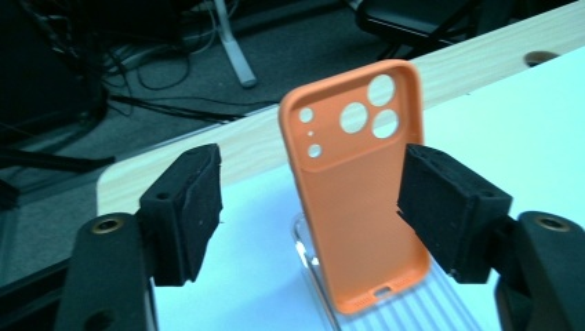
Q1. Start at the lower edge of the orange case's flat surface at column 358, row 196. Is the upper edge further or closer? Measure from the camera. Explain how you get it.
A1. Normal (right, down, forward): x=0.25, y=0.32, z=-0.91
Result: closer

